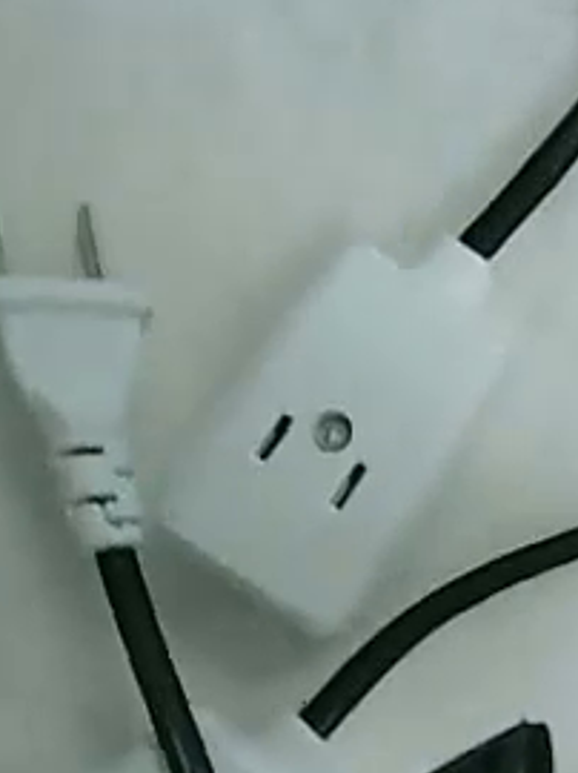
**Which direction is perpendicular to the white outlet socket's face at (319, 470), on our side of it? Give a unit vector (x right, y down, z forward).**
x=-0.23, y=-0.22, z=-0.95

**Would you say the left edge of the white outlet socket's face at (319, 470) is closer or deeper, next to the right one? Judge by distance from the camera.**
Deeper

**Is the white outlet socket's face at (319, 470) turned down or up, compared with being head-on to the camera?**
Up

